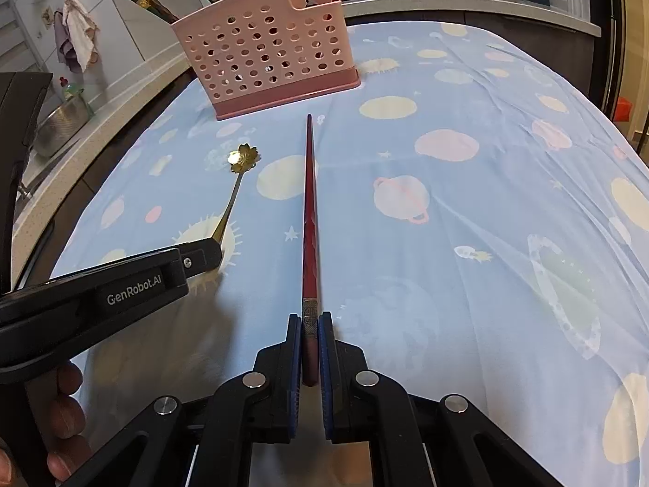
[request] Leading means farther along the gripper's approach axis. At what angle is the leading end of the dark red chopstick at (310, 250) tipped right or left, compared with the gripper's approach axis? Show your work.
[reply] Ends: upper (309, 114); lower (310, 386)
Axis, lower to upper (right, down, forward): x=-0.03, y=-0.76, z=0.65
Fingers: x=-0.05, y=-0.23, z=0.97
Result: 0°.
